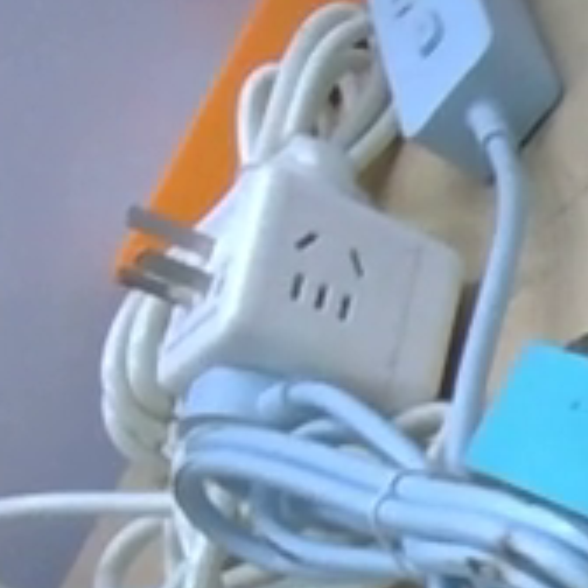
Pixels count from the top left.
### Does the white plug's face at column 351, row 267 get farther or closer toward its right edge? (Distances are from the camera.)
Farther.

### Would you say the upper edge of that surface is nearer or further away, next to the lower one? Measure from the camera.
Further away.

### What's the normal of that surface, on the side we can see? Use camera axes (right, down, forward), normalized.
[0.44, -0.36, -0.83]

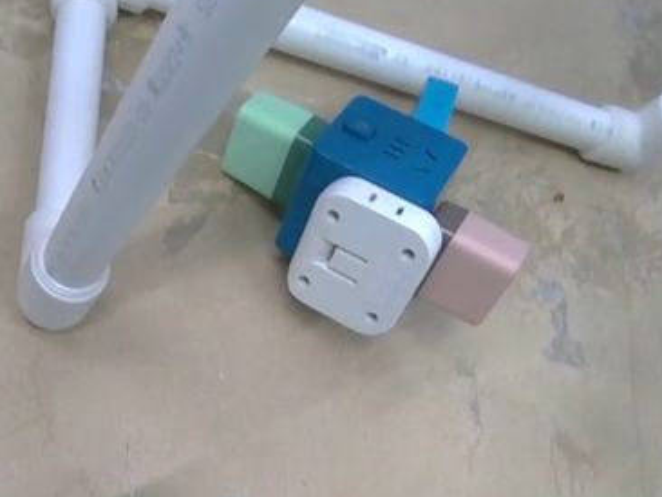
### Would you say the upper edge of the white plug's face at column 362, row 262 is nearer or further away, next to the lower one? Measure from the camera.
Nearer.

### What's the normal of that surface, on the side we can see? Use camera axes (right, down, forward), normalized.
[-0.35, 0.50, -0.79]

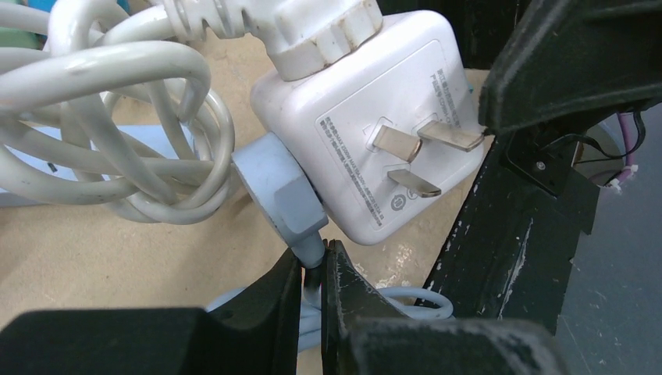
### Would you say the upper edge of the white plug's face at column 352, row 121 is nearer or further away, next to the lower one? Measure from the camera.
Nearer.

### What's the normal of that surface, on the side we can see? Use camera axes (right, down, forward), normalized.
[0.32, 0.34, -0.88]

